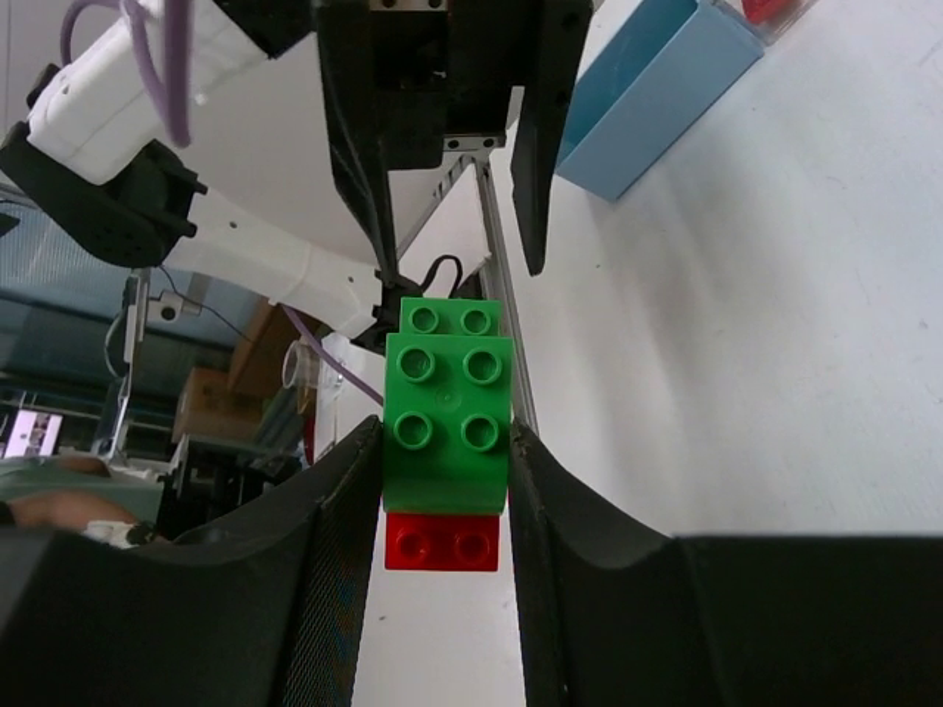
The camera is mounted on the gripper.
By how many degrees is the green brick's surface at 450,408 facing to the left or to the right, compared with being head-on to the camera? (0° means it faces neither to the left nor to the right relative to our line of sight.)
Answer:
Right by 2 degrees.
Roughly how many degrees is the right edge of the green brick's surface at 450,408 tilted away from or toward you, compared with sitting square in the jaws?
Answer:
Away by 4 degrees.
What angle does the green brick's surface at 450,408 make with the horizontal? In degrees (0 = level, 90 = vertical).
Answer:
63 degrees.
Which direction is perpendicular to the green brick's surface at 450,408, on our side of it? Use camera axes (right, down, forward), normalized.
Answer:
x=0.07, y=-0.11, z=-0.99
